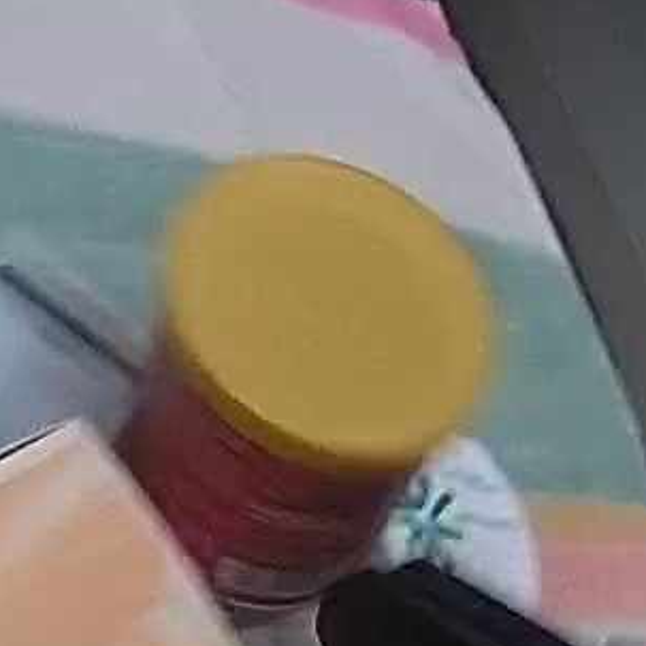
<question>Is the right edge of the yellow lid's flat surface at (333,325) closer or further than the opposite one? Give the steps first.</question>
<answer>Normal (right, down, forward): [0.19, -0.57, -0.80]
Result: Further.</answer>
